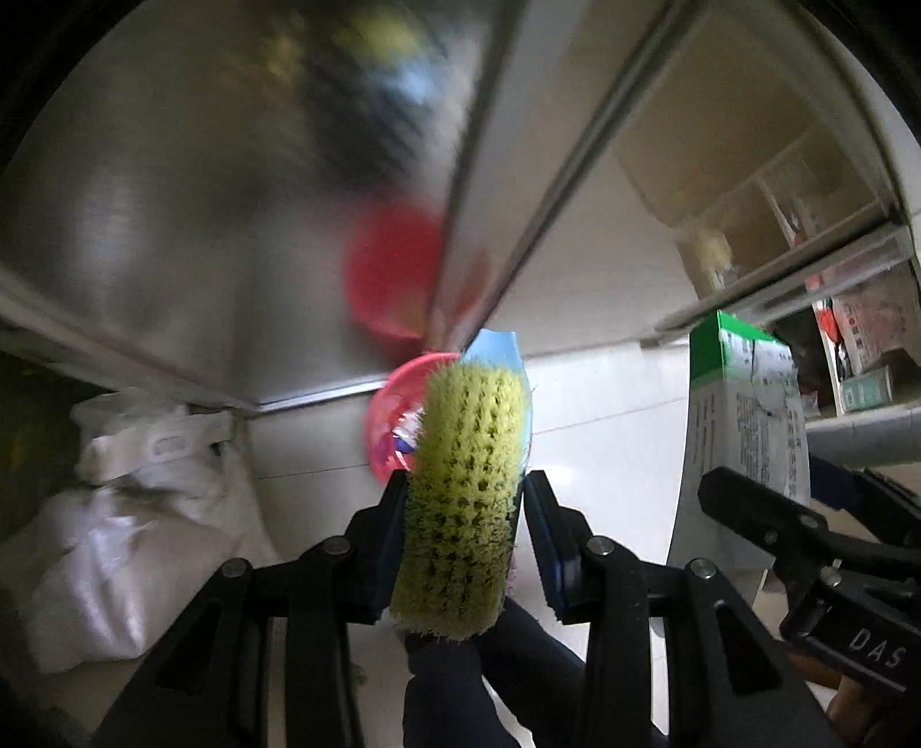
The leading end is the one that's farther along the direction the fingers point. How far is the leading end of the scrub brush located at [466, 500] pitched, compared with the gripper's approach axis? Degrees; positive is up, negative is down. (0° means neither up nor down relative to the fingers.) 59
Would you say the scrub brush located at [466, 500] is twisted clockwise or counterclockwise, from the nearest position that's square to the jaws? Clockwise
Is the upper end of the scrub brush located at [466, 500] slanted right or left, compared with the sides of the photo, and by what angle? Right by 8 degrees
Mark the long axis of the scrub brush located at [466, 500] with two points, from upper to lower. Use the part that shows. [485, 361] and [444, 638]
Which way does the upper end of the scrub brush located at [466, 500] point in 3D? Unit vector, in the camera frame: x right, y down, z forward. [0.15, -0.94, 0.30]
